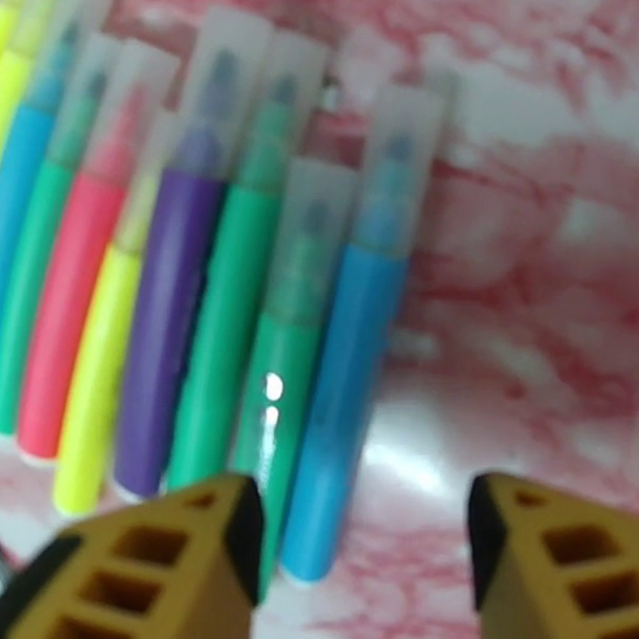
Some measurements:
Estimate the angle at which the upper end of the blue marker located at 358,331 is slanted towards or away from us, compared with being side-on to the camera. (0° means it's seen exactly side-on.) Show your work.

Ends: upper 416,72; lower 300,582
Axis, lower to upper (right, down, forward): x=0.21, y=-0.95, z=-0.22
Result: 17 degrees towards.

